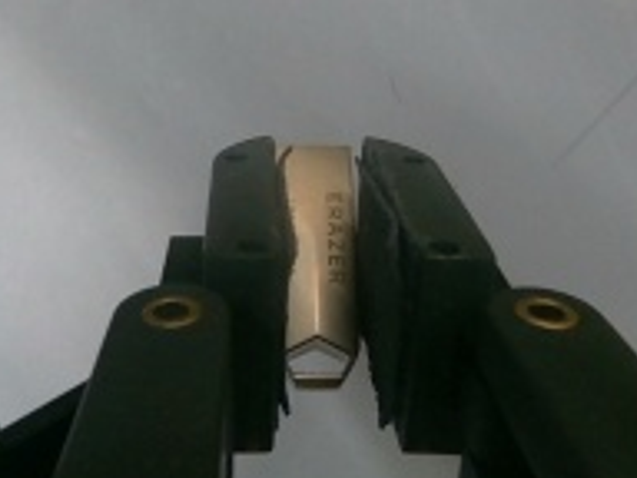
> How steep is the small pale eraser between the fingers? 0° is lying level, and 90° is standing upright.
1 deg
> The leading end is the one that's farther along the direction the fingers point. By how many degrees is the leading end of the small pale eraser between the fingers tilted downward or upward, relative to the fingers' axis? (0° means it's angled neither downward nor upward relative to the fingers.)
45 deg upward
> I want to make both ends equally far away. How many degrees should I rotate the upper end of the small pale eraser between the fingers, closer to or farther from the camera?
Turn it 21 deg closer to the camera
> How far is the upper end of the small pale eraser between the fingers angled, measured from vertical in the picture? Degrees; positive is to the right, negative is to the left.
-1
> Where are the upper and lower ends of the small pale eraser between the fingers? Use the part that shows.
(321, 144) and (326, 386)
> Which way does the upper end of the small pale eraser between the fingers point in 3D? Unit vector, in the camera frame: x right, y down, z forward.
[-0.02, -0.92, 0.38]
